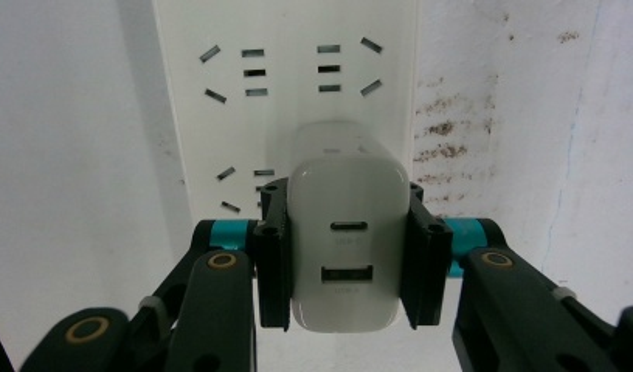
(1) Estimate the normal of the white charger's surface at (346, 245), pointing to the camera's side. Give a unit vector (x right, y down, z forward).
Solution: [0.07, 0.29, -0.96]
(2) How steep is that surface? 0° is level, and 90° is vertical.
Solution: 4 degrees
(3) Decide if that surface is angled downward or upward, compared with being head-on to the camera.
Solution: down
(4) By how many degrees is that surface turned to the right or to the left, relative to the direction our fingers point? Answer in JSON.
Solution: {"direction": "right", "degrees": 2}
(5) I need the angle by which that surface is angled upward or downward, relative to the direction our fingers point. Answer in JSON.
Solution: {"direction": "up", "degrees": 1}
